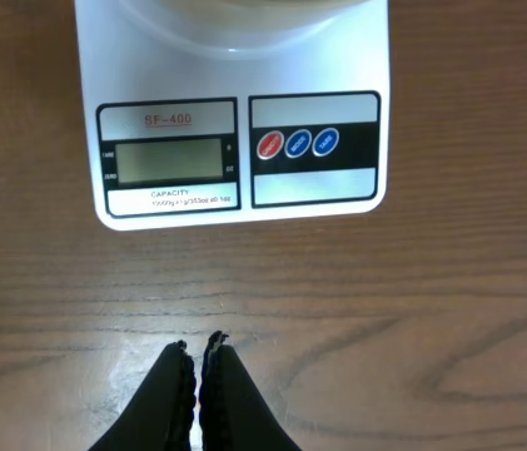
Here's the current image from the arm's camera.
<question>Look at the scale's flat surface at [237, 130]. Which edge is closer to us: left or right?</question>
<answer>the left edge</answer>
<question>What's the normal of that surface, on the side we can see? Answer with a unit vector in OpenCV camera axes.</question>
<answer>(0.23, 0.19, -0.95)</answer>
